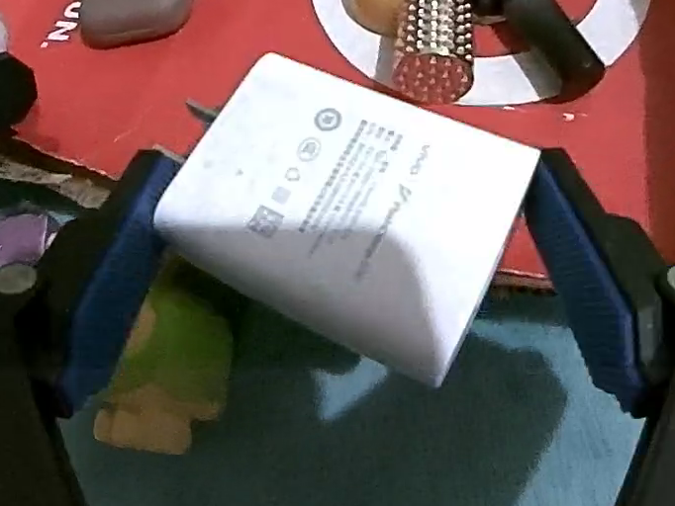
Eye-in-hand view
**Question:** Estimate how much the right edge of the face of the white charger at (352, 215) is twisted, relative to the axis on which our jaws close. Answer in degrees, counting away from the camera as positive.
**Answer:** -7

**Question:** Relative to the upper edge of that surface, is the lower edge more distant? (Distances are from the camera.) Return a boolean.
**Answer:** false

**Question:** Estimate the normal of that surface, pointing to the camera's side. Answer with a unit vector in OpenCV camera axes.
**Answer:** [-0.14, -0.28, -0.95]

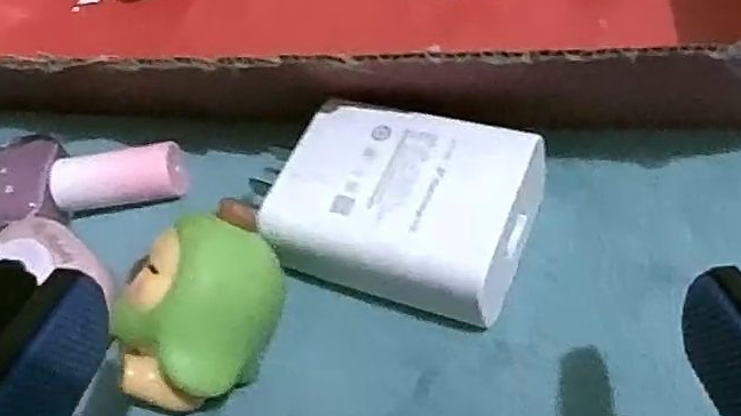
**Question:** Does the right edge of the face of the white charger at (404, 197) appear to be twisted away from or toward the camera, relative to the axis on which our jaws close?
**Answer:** toward the camera

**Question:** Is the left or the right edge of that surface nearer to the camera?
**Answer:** the right edge

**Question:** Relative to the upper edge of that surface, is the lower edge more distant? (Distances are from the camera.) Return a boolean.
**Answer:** false

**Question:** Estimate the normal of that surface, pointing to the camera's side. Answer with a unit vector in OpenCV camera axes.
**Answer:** [-0.25, -0.54, -0.81]

